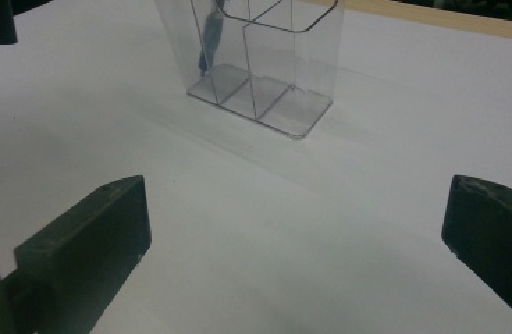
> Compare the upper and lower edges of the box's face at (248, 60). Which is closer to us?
Upper.
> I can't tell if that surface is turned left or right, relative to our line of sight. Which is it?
Left.
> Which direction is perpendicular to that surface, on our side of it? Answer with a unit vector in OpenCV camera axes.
(-0.57, 0.68, -0.46)
